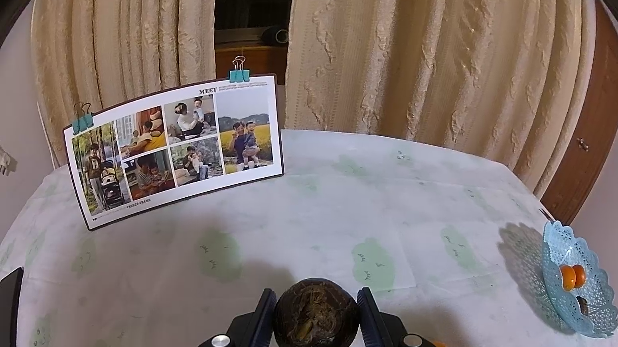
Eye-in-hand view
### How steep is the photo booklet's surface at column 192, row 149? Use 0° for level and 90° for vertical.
72°

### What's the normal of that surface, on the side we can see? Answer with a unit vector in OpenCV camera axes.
x=0.45, y=0.21, z=-0.87

